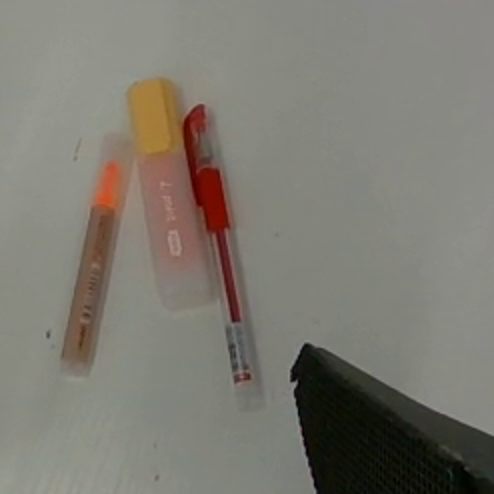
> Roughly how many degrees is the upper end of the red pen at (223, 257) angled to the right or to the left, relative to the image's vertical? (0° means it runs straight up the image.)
11° left
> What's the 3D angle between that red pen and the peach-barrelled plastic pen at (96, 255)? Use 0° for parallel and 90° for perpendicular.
17°
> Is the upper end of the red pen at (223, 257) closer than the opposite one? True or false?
false
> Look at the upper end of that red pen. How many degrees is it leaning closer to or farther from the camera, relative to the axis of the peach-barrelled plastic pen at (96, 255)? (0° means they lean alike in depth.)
0°
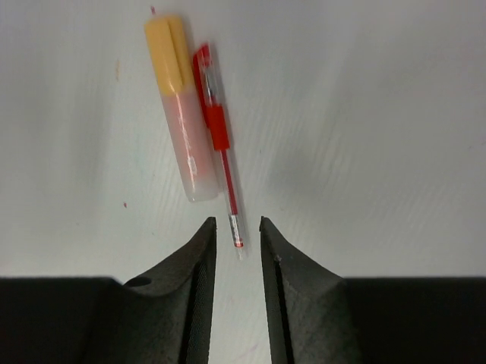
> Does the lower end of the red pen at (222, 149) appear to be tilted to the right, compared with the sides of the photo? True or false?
true
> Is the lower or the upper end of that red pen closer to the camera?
upper
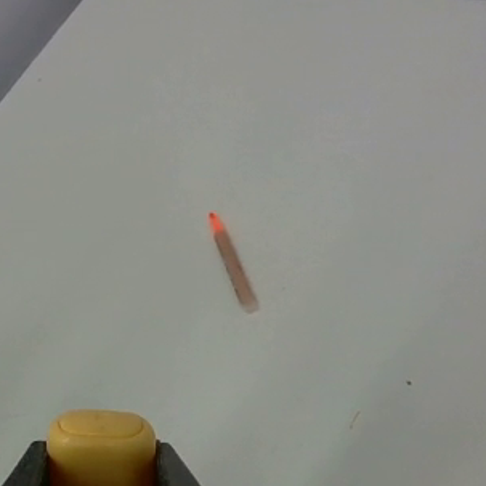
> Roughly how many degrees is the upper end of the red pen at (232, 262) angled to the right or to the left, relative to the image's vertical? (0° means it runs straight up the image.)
23° left
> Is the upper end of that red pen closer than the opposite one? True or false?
false
